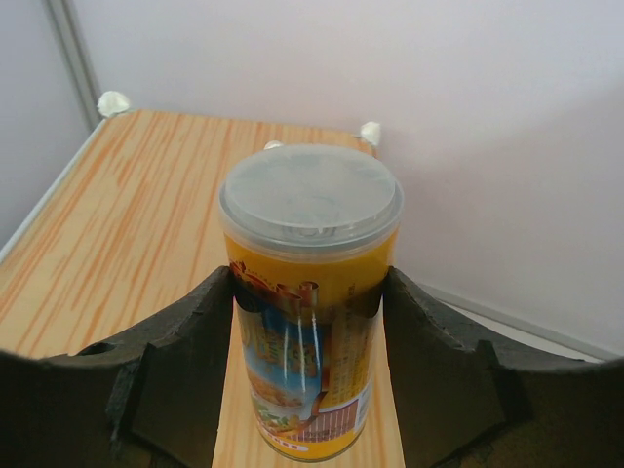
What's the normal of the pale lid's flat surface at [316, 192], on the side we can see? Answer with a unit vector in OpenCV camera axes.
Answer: [0.02, -0.75, -0.66]
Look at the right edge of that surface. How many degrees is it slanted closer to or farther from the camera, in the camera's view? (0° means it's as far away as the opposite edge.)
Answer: 3 degrees farther
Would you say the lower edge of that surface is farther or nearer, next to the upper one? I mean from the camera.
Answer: nearer
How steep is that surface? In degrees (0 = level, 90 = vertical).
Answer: 8 degrees
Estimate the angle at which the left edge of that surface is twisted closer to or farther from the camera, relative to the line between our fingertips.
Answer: 1 degree closer
